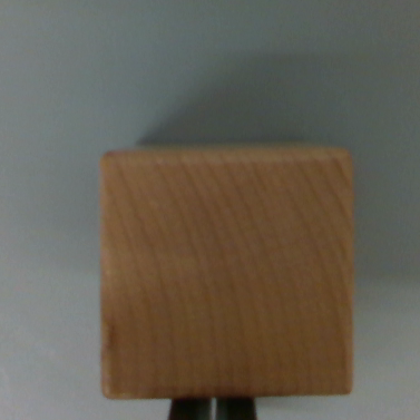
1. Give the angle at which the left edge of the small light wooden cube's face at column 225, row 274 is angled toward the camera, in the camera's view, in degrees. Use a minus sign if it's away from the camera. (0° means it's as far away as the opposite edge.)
0
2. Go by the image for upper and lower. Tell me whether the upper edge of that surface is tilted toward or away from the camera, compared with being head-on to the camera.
toward
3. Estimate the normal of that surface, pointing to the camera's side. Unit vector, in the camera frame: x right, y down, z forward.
(-0.02, 0.16, -0.99)
